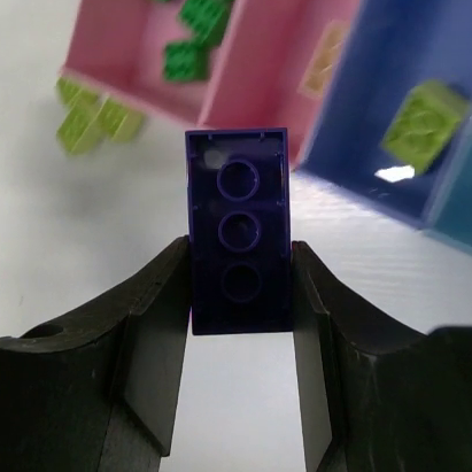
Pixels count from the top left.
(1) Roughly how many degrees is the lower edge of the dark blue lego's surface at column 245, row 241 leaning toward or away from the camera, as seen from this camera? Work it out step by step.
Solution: Normal (right, down, forward): (-0.05, 0.09, -0.99)
Result: Away by 6 degrees.
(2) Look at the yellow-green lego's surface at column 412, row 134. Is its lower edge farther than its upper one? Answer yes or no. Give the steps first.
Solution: Normal (right, down, forward): (-0.72, 0.48, -0.50)
Result: Yes.
